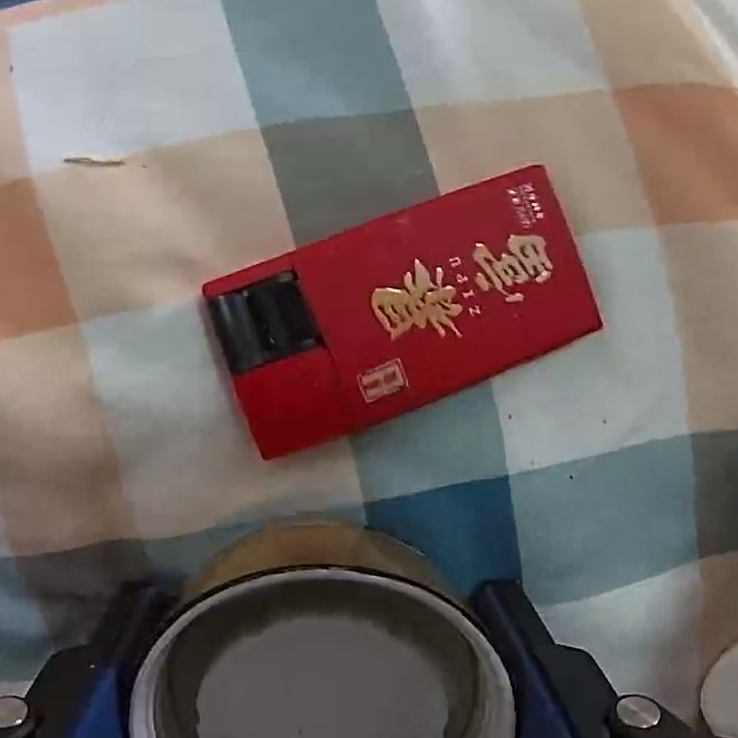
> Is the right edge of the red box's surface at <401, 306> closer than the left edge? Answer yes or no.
No
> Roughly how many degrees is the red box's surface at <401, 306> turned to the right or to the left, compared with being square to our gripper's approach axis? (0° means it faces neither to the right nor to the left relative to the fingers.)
Right by 1 deg
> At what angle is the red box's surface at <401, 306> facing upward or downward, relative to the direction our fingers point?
Up by 9 deg
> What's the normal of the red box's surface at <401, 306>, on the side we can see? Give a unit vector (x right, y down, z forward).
(0.11, 0.01, -0.99)
